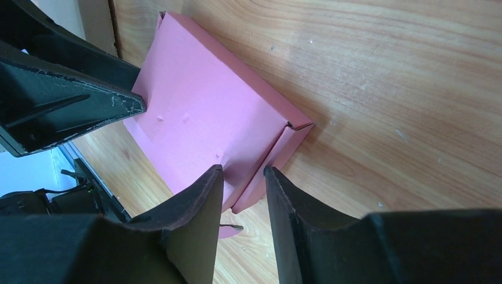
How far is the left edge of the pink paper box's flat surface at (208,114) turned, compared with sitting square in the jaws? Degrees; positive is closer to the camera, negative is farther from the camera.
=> -31
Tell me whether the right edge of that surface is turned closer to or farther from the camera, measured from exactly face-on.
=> Closer to the camera.
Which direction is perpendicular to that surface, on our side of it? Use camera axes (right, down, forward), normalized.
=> x=-0.52, y=0.06, z=-0.85
